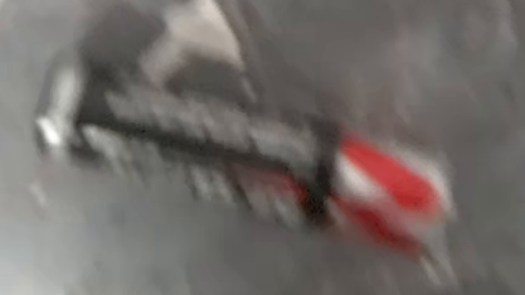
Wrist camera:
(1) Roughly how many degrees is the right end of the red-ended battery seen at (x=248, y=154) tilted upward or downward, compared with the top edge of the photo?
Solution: Down by 16 deg
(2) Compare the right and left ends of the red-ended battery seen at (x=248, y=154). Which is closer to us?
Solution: Right
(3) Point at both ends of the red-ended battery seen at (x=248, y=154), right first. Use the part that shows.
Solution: (x=451, y=214) and (x=43, y=94)
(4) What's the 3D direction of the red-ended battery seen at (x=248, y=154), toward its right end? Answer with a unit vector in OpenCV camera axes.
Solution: [0.93, 0.25, -0.27]
